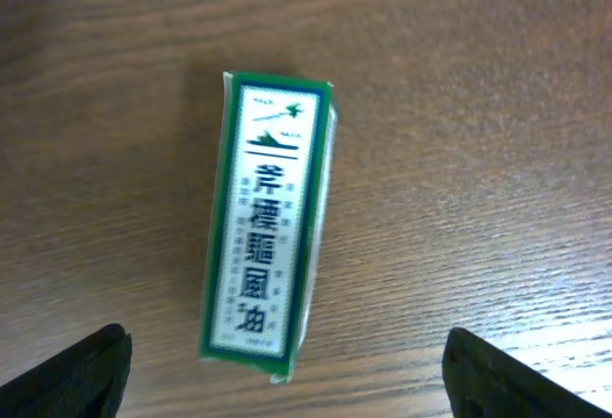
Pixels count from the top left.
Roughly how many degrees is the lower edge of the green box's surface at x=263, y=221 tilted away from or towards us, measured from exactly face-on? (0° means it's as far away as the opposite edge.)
4° away.
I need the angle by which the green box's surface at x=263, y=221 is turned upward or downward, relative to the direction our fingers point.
22° up.
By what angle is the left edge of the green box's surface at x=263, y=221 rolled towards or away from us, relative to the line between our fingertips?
3° away.
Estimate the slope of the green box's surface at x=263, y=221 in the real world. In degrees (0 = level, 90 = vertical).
1°.
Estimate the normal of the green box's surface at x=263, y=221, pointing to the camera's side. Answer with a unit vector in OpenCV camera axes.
x=-0.01, y=0.04, z=-1.00
